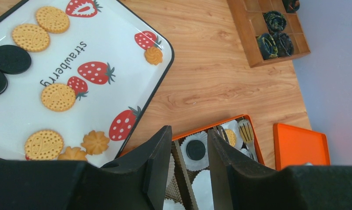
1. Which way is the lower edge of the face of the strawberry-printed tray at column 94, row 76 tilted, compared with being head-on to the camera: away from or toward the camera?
Toward
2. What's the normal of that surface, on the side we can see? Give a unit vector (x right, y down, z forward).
x=0.46, y=-0.22, z=-0.86
